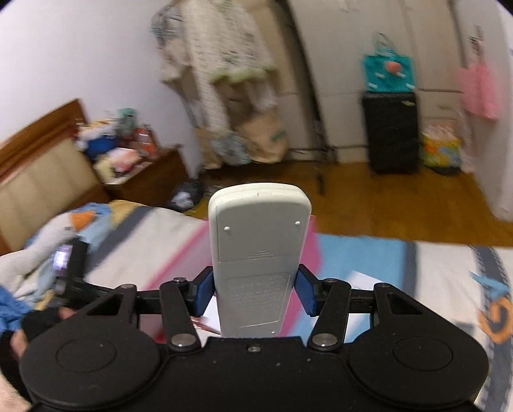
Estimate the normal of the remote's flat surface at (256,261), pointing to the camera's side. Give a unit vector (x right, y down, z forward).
x=0.15, y=0.46, z=-0.87
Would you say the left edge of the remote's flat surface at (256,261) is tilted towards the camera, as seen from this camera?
yep
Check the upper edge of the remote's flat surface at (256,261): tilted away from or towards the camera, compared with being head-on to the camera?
towards
